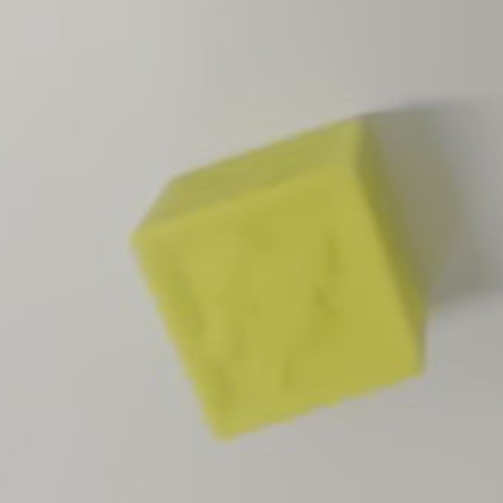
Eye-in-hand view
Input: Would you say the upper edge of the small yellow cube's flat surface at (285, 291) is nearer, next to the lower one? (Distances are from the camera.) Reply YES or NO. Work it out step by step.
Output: Normal (right, down, forward): [-0.11, 0.25, -0.96]
Result: YES
